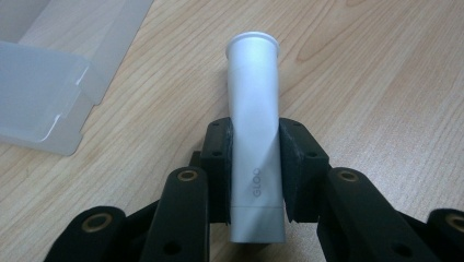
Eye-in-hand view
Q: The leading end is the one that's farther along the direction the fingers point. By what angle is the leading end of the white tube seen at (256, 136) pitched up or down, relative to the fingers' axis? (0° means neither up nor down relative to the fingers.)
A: 57° up
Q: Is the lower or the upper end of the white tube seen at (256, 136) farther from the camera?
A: the upper end
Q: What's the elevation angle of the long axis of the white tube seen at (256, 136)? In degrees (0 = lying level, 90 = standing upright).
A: 8°
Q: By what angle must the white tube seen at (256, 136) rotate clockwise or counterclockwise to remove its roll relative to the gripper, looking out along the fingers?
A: 0°
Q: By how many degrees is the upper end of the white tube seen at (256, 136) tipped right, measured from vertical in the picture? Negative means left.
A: -2
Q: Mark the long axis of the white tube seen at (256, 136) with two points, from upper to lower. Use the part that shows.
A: (253, 31) and (259, 243)
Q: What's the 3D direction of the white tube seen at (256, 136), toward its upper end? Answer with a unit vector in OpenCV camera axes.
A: (0.00, -0.96, 0.26)
